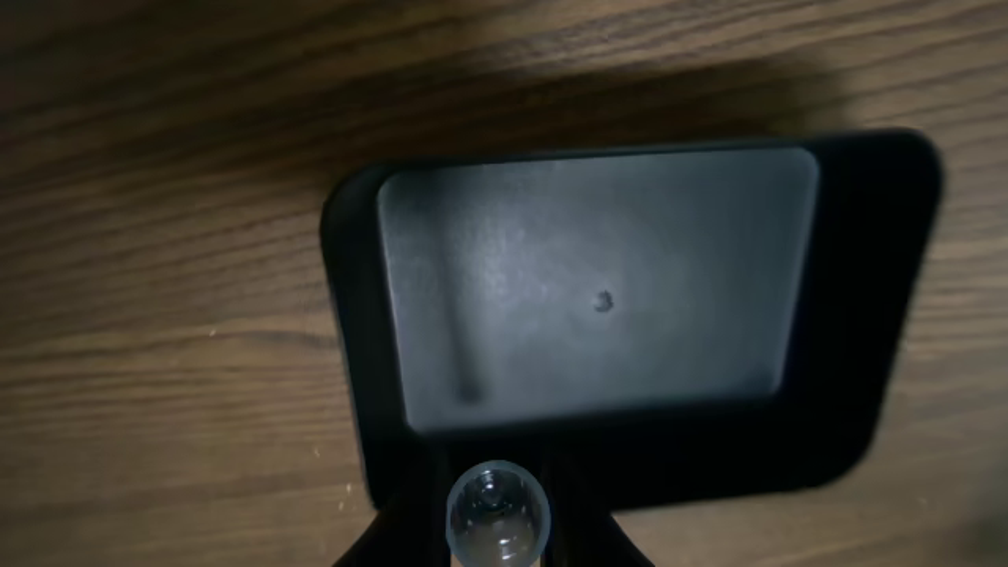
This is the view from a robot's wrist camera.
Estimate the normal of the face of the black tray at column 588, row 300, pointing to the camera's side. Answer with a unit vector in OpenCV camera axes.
(0.14, 0.34, -0.93)
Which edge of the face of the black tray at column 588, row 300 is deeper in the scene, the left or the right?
The right edge
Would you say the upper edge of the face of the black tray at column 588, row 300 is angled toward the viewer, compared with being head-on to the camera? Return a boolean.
True
